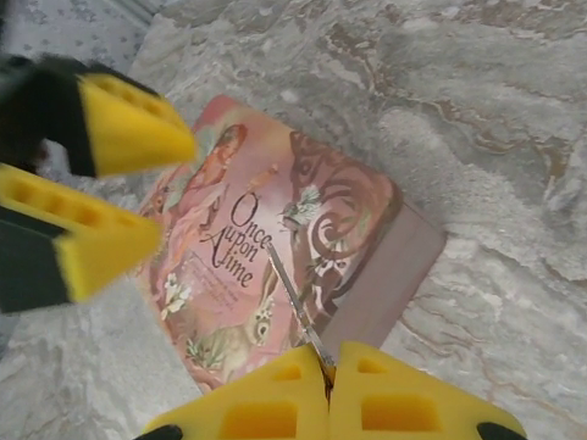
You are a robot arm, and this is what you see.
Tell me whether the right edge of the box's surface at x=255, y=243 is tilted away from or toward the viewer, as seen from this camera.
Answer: Toward the viewer.
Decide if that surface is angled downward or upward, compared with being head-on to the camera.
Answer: Upward.
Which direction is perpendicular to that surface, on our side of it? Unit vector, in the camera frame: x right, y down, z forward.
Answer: x=-0.63, y=-0.36, z=-0.69
